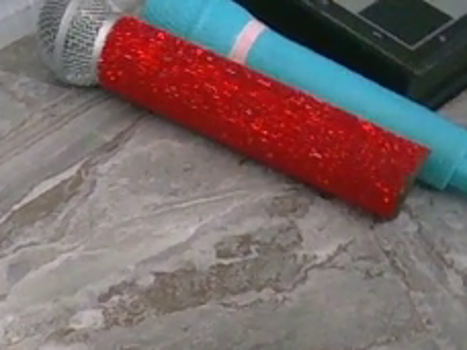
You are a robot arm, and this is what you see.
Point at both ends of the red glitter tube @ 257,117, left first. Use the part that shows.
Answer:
103,44 and 409,189
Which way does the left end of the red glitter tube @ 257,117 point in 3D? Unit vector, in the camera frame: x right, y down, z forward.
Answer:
x=-0.88, y=-0.42, z=0.22
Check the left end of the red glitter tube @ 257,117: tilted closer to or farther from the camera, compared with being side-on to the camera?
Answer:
farther from the camera
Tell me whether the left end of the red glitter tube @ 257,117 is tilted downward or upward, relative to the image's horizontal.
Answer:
upward
